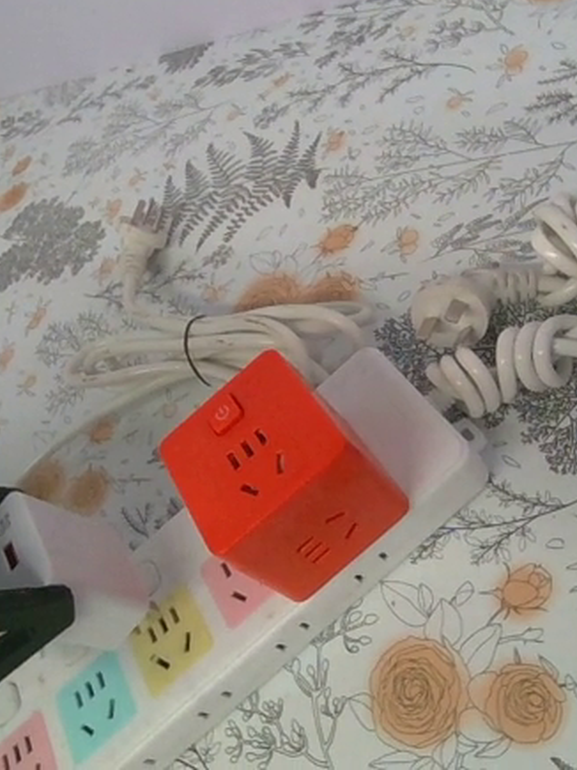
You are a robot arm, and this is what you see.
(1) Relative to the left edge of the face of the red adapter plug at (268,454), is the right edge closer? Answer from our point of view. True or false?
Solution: true
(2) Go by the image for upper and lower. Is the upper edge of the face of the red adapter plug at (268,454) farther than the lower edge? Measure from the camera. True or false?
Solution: true
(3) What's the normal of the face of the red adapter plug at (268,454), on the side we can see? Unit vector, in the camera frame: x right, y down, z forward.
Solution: (-0.49, -0.47, -0.74)
